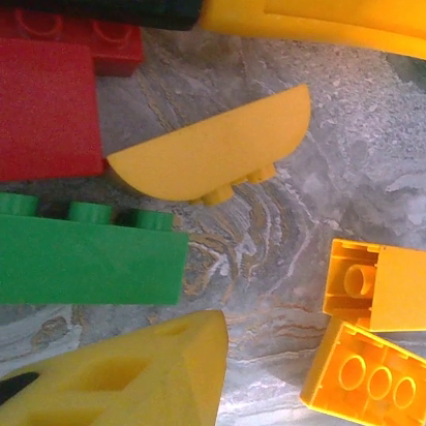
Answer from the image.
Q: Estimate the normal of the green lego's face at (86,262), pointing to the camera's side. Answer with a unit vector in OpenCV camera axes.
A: (0.32, 0.05, -0.95)
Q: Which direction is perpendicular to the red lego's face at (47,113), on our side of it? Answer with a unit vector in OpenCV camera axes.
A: (0.32, 0.04, -0.95)
